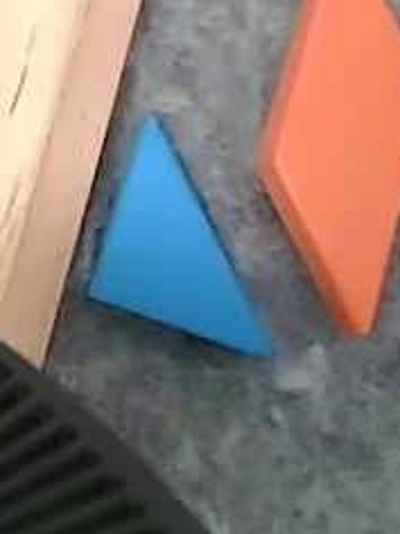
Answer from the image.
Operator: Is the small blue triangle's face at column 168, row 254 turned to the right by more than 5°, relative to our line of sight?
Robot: Yes.
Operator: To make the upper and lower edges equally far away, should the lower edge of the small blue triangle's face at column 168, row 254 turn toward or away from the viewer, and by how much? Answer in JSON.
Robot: {"turn": "away", "degrees": 3}
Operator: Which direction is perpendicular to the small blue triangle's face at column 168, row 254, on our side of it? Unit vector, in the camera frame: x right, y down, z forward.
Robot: [0.28, -0.03, -0.96]
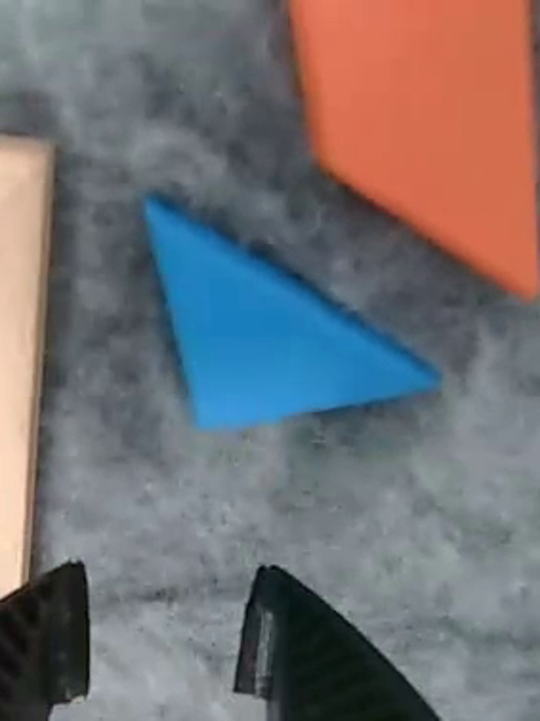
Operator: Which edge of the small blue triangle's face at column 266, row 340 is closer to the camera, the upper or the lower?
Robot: The upper edge.
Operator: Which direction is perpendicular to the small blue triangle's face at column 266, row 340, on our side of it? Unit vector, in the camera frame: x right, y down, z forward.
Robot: [0.11, 0.38, -0.92]
